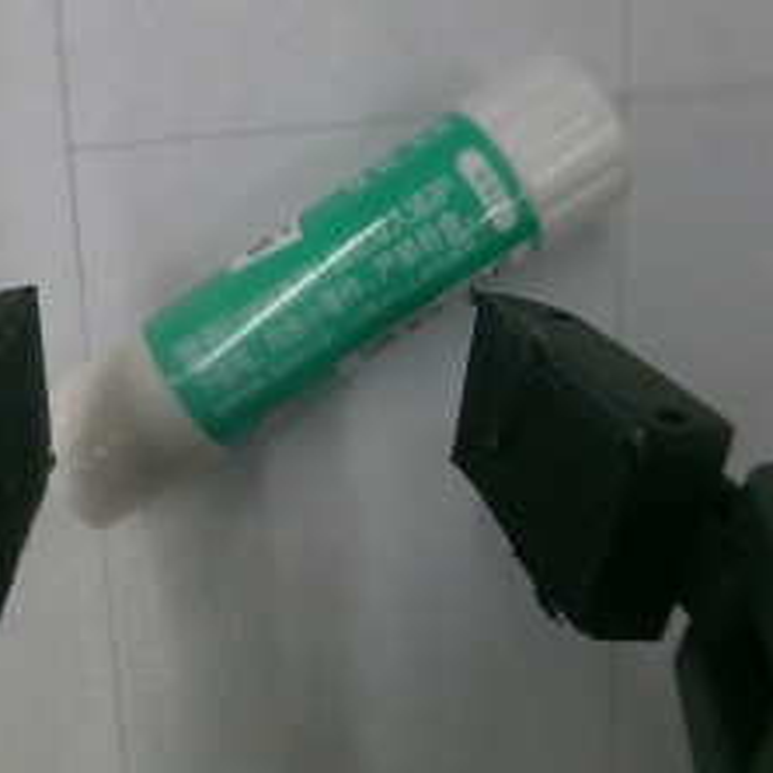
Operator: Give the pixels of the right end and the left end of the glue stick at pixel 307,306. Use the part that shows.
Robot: 609,106 and 49,478
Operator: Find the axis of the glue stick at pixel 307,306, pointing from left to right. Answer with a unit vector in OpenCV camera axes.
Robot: [0.84, -0.54, 0.03]
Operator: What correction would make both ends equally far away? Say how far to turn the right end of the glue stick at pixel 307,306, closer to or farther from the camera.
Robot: 0°
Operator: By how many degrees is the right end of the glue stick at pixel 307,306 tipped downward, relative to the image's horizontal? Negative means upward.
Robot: -34
